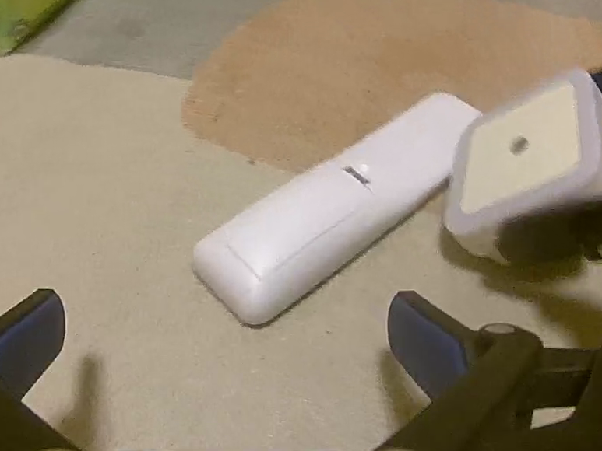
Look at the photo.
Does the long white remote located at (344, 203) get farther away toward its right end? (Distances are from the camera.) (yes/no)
Yes.
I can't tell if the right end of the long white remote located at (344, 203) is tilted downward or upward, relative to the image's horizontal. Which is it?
Up.
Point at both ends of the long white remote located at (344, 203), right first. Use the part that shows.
(472, 104) and (212, 297)
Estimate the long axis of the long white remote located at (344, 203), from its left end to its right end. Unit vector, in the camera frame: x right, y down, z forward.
x=0.72, y=-0.51, z=0.47
